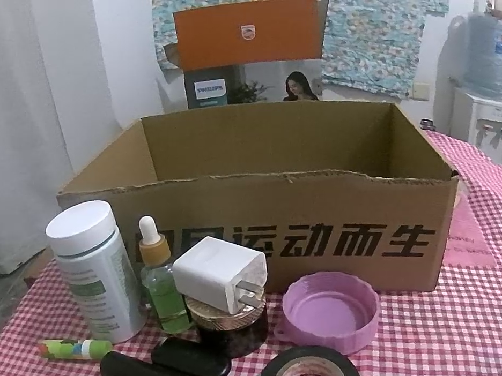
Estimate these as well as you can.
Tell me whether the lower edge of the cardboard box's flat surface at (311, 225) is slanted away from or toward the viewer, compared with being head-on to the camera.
away from the viewer
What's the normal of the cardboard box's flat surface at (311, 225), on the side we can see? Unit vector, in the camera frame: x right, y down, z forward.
[-0.10, 0.48, -0.87]
